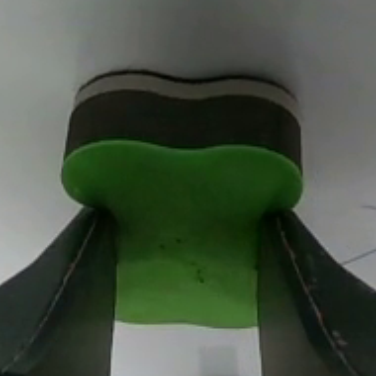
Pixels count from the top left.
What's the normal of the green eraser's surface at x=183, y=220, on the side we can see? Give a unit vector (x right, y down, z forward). [-0.05, 0.81, -0.58]
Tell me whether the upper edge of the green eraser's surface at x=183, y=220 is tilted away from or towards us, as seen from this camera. Towards
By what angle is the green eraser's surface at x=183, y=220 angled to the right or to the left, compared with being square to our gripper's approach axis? 3° left
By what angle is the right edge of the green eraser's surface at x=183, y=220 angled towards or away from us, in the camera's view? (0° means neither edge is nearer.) 6° towards
